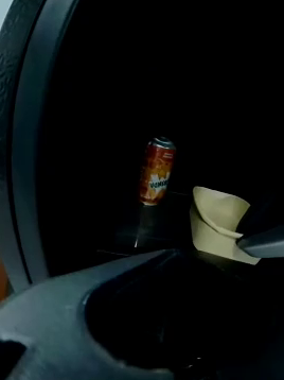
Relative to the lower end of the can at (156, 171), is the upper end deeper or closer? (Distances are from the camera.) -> closer
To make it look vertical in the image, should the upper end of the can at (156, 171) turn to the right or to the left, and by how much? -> turn it 11 degrees to the left
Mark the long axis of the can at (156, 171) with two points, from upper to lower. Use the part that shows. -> (163, 137) and (150, 205)
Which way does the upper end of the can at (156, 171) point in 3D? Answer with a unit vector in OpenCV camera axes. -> (0.16, -0.92, -0.36)
